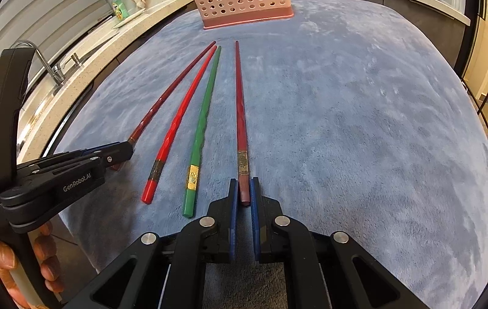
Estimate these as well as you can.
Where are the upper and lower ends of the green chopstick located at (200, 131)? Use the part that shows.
(220, 46) and (187, 217)
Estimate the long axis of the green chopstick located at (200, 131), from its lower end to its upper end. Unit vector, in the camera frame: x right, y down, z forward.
x=0.01, y=-0.85, z=0.53
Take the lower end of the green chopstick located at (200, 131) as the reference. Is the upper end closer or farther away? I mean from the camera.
farther away
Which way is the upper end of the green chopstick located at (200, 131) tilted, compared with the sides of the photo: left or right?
right
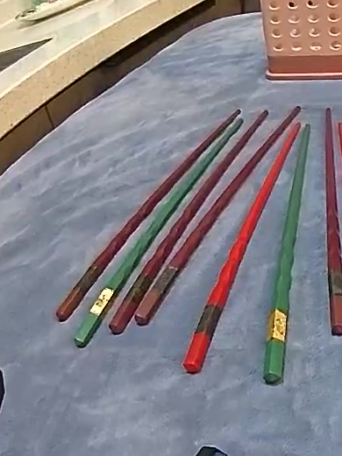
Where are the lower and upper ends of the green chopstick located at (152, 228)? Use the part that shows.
(75, 344) and (240, 119)
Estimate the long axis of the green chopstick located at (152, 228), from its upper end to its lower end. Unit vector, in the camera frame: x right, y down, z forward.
x=-0.46, y=0.62, z=-0.64
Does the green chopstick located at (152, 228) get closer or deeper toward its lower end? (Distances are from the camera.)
closer
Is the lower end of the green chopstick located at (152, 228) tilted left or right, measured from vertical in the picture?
left
